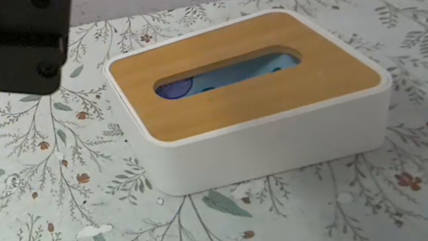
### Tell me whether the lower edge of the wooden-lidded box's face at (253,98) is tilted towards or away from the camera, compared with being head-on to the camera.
towards the camera

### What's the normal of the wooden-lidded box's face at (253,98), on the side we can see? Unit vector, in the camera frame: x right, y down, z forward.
[-0.01, -0.72, -0.70]

